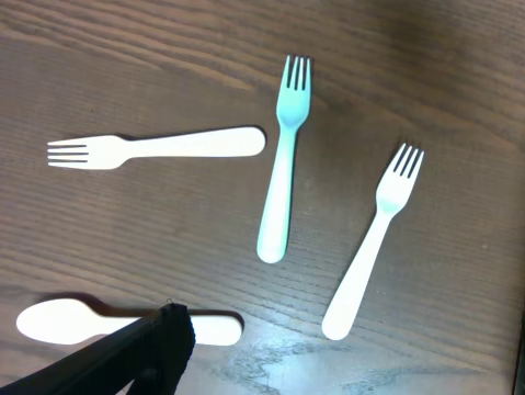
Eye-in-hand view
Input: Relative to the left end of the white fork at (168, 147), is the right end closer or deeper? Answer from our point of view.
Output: Closer.
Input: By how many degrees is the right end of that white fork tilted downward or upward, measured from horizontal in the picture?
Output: Up by 4°.
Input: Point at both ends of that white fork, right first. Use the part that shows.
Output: (265, 140) and (47, 156)
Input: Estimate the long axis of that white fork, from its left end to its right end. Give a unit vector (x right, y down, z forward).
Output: (0.97, -0.08, -0.22)
